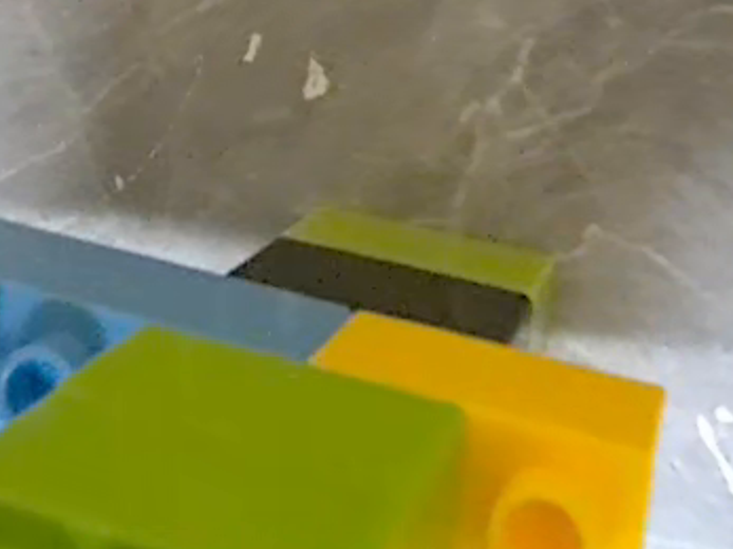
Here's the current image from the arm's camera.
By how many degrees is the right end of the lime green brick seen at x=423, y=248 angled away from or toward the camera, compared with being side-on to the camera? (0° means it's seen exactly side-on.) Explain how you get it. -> Ends: right x=557, y=278; left x=293, y=219
Axis, left to right (right, down, forward): x=0.94, y=0.19, z=-0.29
Result: 15 degrees toward the camera
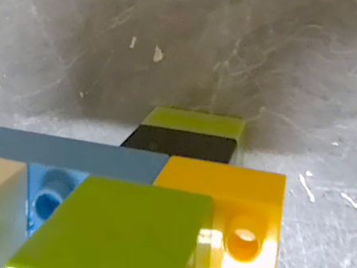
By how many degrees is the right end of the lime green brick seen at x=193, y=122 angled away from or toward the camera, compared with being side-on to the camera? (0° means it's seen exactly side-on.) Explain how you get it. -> Ends: right x=244, y=130; left x=143, y=113
Axis, left to right (right, down, forward): x=0.96, y=0.15, z=-0.23
Result: 12 degrees toward the camera
